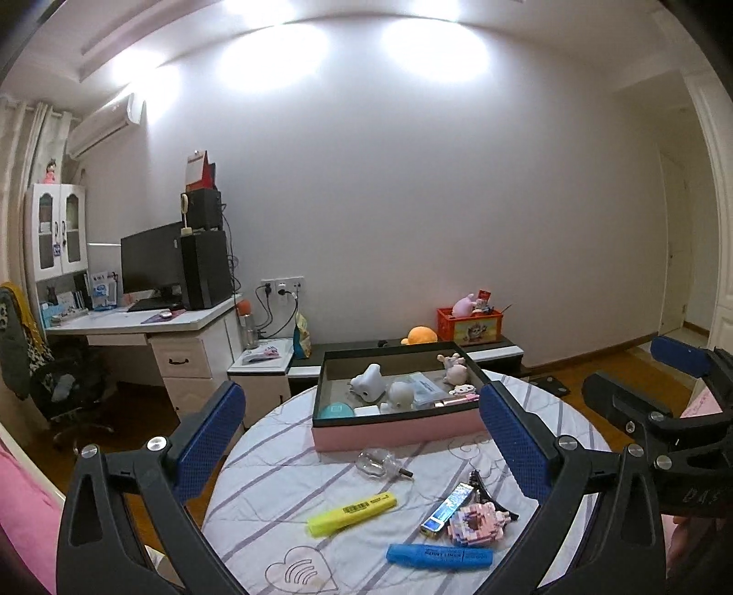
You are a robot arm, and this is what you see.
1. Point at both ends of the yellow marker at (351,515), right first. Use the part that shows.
(395,496) and (307,530)
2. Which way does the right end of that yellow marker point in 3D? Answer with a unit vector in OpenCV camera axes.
(0.88, -0.14, 0.45)
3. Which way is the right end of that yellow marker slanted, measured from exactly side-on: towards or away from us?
Away
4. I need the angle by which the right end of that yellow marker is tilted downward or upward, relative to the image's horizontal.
21 degrees up
